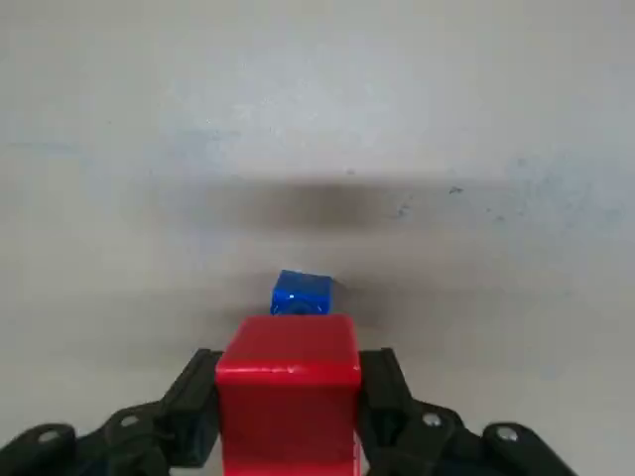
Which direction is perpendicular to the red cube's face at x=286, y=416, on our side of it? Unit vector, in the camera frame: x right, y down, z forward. x=0.00, y=0.18, z=-0.98
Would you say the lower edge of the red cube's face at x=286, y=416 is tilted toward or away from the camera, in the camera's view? Away.
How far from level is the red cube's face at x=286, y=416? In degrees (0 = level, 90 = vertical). 1 deg.
